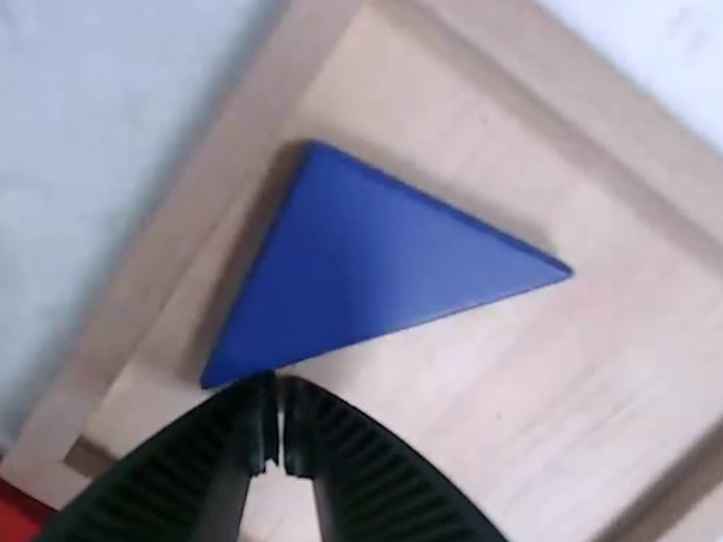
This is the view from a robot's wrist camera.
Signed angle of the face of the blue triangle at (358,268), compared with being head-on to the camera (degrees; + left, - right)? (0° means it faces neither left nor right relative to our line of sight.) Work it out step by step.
Normal (right, down, forward): (0.07, 0.32, -0.94)
Result: -4
